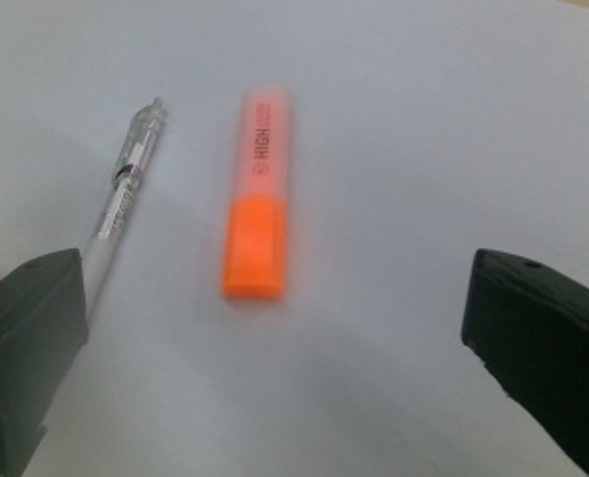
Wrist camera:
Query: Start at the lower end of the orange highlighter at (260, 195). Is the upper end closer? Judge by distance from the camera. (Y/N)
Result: N
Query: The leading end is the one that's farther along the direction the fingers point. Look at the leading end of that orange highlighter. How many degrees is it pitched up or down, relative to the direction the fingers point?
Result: Up by 41°
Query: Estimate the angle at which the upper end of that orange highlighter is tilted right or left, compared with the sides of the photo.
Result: Right by 6°
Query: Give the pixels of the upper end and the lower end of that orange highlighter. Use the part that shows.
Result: (271, 87) and (249, 298)
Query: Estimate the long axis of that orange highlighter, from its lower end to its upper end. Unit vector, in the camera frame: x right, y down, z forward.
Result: [0.04, -0.84, 0.54]
